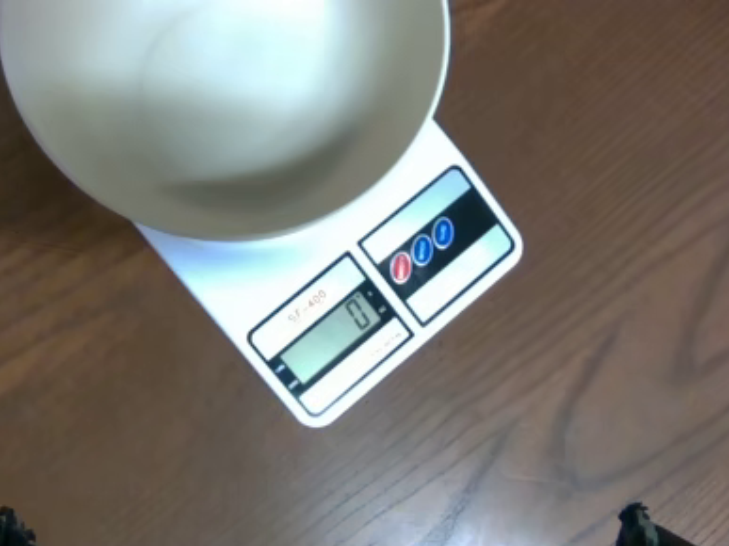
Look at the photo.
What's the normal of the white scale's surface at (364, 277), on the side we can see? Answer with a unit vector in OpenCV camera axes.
(0.21, -0.08, -0.98)
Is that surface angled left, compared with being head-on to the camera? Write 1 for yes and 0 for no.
0
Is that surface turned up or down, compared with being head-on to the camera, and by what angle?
up by 4 deg
